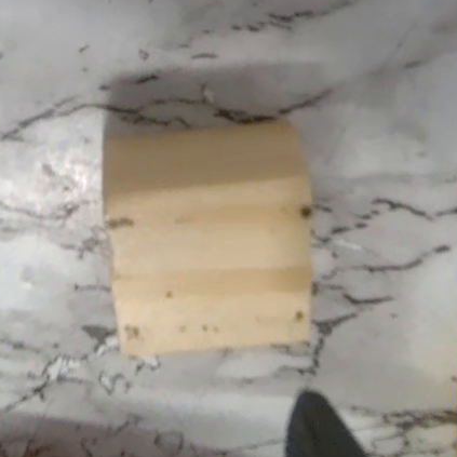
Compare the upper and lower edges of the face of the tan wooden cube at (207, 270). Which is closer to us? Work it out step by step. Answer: Normal (right, down, forward): [0.12, 0.62, -0.78]
Result: The upper edge
